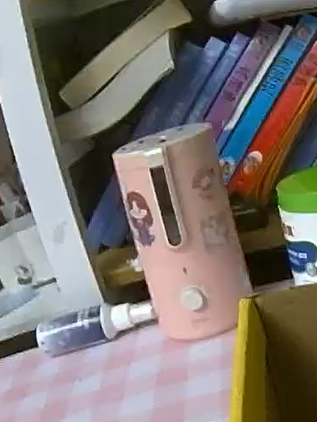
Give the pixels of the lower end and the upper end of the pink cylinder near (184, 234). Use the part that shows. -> (211, 336) and (161, 131)
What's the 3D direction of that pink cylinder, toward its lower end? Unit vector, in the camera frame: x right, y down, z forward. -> (0.26, 0.94, 0.23)
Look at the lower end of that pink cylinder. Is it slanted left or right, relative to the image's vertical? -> right
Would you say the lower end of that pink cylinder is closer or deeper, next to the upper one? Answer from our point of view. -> deeper
